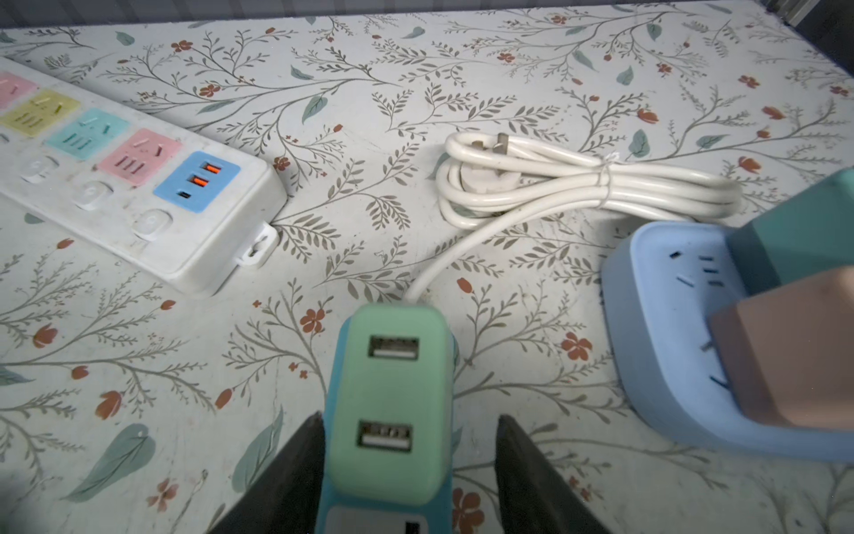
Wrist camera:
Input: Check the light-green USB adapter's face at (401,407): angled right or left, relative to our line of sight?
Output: Left
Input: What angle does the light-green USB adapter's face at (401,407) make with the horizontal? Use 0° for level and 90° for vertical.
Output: 8 degrees
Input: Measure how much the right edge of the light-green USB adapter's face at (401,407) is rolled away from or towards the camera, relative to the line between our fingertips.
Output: Towards by 7 degrees
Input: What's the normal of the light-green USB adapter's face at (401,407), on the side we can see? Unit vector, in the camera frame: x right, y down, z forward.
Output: x=-0.07, y=-0.41, z=-0.91
